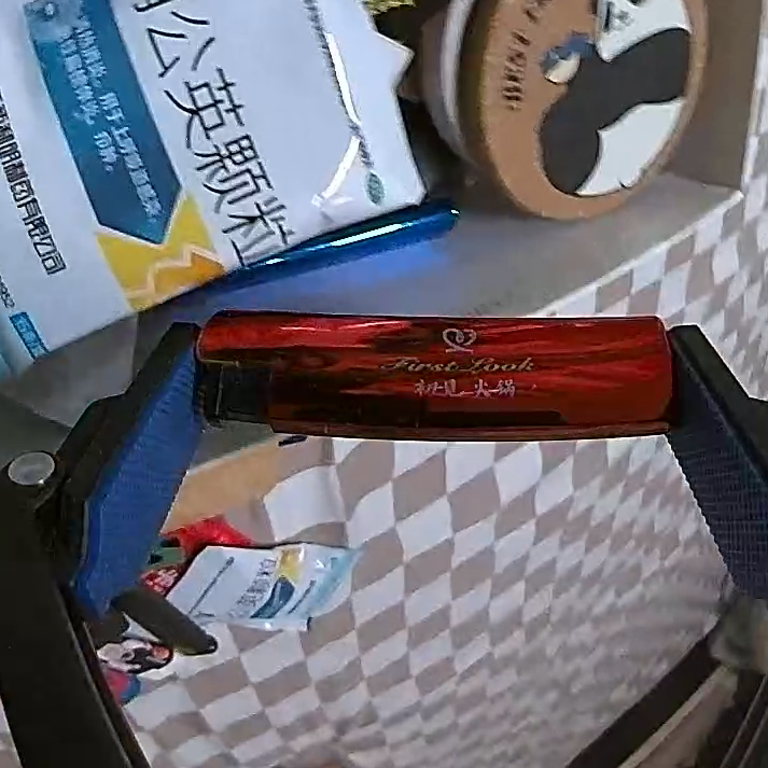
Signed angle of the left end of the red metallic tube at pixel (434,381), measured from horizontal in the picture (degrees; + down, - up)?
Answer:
-1
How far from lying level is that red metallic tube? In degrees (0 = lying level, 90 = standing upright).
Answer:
39 deg
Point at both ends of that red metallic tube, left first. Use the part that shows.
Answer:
(195,367) and (673,376)
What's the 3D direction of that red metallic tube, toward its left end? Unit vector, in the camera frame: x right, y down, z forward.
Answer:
(-0.99, -0.03, 0.10)
